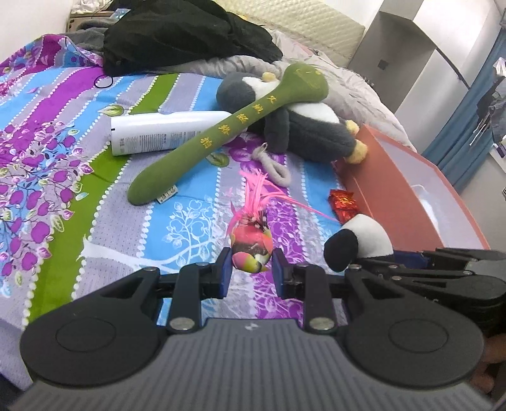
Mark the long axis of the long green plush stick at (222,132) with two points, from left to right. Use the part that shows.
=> (129,202) and (321,72)
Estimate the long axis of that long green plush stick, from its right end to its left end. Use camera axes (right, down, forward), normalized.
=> x=-0.64, y=0.63, z=-0.44
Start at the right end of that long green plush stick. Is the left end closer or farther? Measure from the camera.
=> closer
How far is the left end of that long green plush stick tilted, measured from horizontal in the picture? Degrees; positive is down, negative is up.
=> 34
